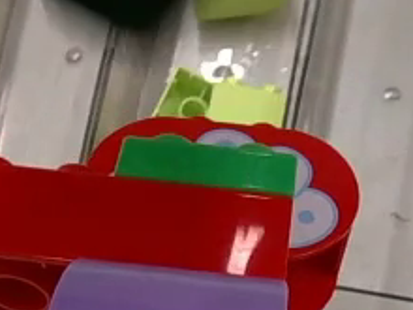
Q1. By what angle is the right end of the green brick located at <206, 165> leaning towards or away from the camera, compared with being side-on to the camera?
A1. Towards by 8 degrees.

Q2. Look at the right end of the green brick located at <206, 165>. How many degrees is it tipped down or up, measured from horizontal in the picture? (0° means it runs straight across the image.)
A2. Down by 7 degrees.

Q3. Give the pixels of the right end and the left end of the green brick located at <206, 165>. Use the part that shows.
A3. <296, 176> and <117, 154>

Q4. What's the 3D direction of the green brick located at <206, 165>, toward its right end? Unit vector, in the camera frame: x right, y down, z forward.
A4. [0.98, 0.12, -0.13]

